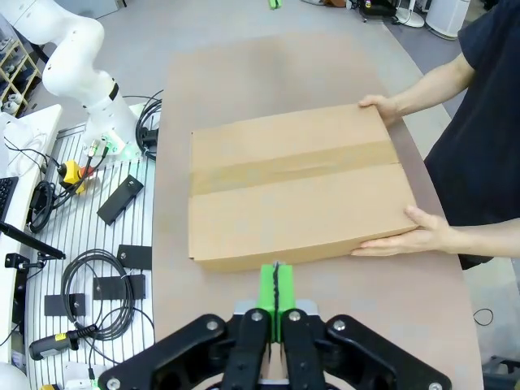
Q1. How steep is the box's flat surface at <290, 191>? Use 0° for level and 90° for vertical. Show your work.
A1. Normal (right, down, forward): [-0.11, -0.46, -0.88]
Up: [-0.07, -0.46, -0.89]
Result: 2 deg

